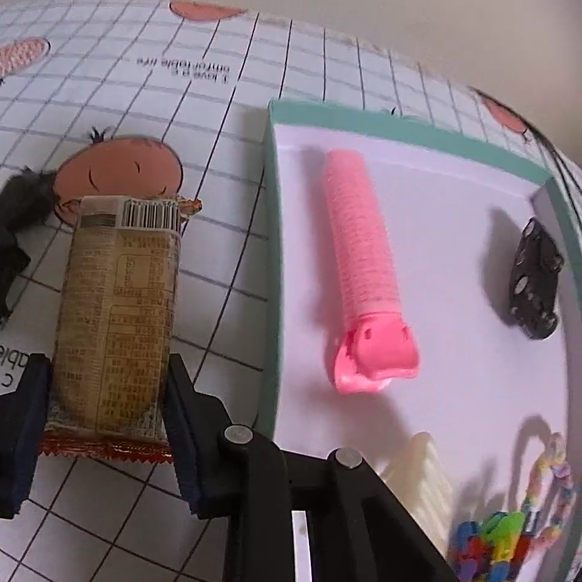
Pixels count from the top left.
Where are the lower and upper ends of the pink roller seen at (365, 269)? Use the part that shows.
(377, 391) and (334, 149)

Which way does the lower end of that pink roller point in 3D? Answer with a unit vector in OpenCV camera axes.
[0.07, 0.90, -0.42]

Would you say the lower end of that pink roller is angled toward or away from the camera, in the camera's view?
toward the camera

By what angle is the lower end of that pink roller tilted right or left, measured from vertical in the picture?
10 degrees right

